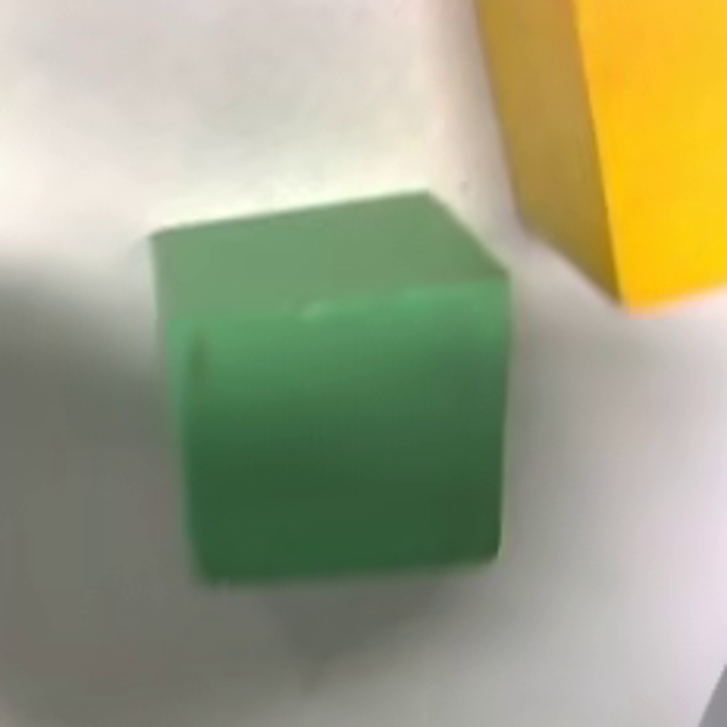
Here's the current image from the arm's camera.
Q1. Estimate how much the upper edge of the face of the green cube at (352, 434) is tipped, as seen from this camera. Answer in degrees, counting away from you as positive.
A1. -28

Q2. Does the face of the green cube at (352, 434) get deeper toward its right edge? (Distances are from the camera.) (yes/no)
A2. Yes.

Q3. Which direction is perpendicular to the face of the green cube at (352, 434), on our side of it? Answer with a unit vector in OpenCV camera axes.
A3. (0.18, 0.42, -0.89)

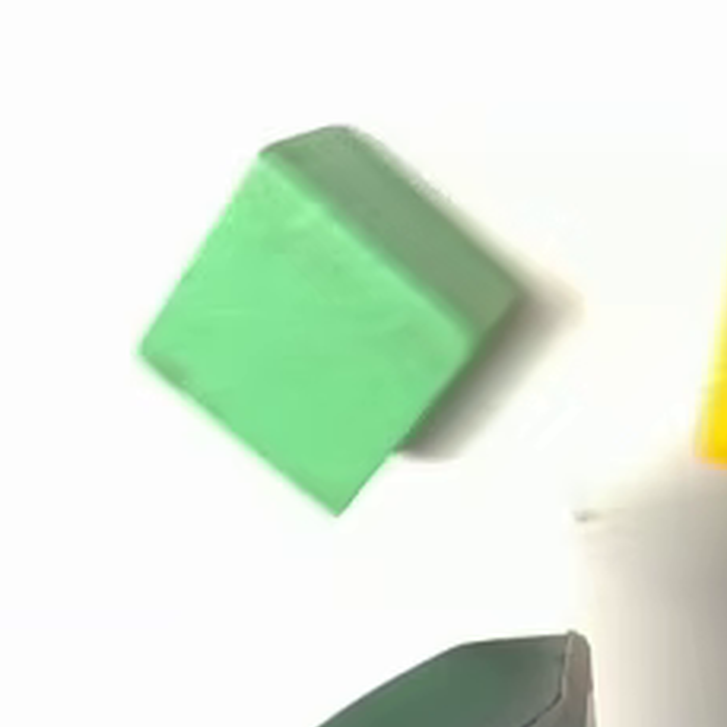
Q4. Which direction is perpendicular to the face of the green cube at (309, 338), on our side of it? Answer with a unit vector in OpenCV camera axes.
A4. (-0.21, 0.24, -0.95)

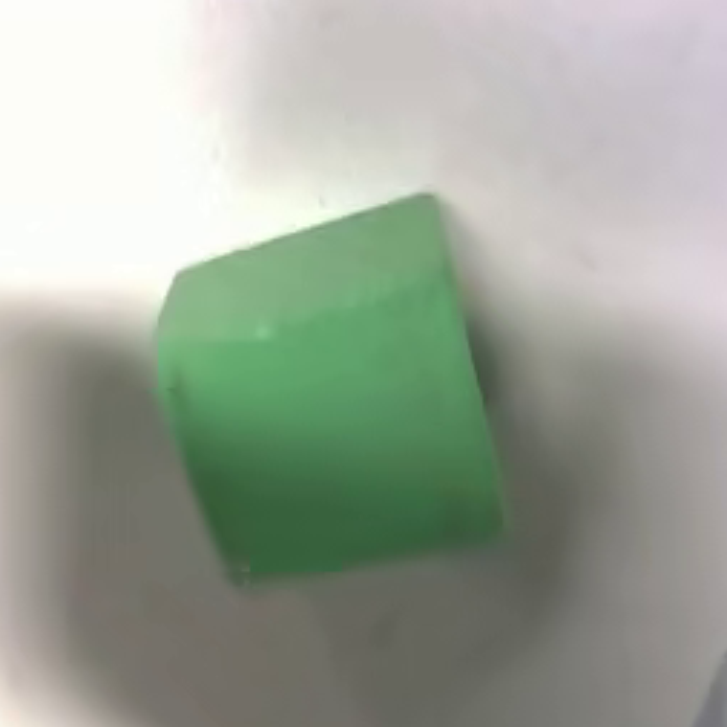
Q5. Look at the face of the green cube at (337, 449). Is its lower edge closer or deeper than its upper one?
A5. Deeper.

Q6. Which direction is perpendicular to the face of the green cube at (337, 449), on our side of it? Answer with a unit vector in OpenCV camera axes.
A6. (0.06, 0.40, -0.91)

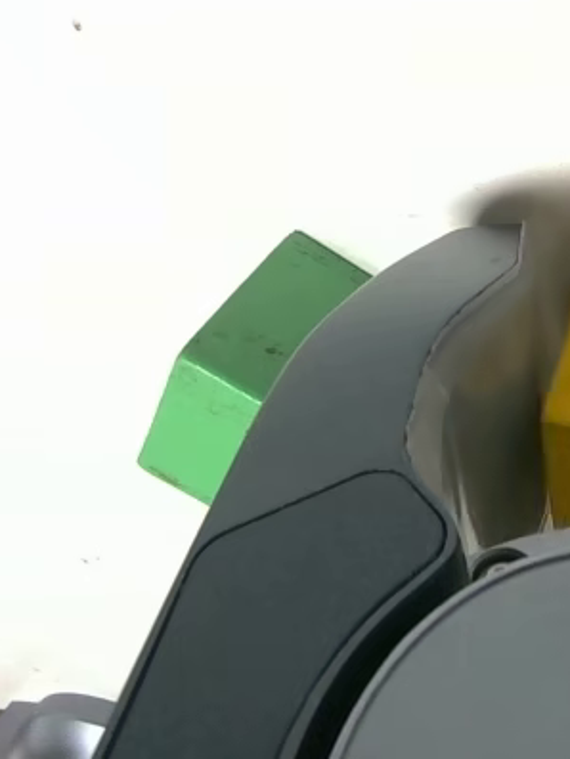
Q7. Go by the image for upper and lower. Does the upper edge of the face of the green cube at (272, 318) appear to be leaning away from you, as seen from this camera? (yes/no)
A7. Yes.

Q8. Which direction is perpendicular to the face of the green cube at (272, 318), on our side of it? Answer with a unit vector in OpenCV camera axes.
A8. (0.12, -0.55, -0.83)

